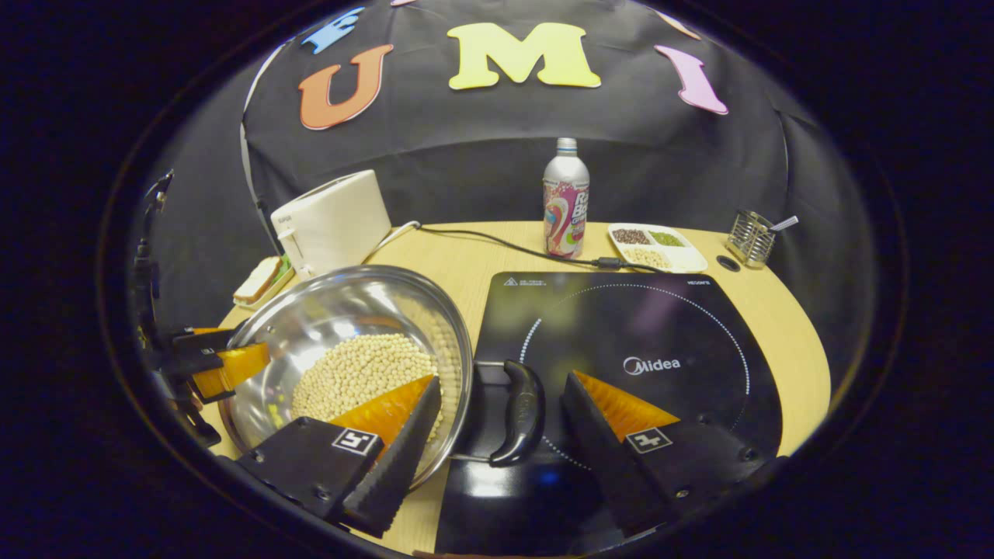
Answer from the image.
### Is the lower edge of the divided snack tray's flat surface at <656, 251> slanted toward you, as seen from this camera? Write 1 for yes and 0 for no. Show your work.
Normal (right, down, forward): (-0.12, -0.79, -0.61)
Result: 1

